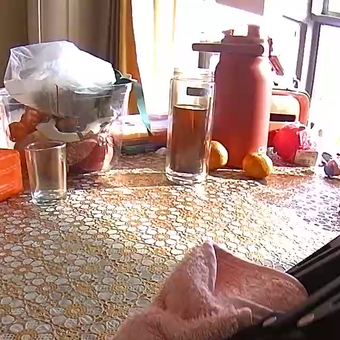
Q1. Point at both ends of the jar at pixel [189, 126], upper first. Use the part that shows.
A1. [194, 69] and [183, 183]

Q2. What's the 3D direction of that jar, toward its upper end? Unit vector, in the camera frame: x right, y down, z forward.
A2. (0.07, -0.93, -0.35)

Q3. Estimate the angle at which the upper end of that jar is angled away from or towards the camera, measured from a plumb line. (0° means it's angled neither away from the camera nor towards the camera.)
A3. Towards by 2 degrees.

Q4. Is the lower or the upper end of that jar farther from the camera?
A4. Lower.

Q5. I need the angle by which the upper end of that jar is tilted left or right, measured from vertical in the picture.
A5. Right by 5 degrees.

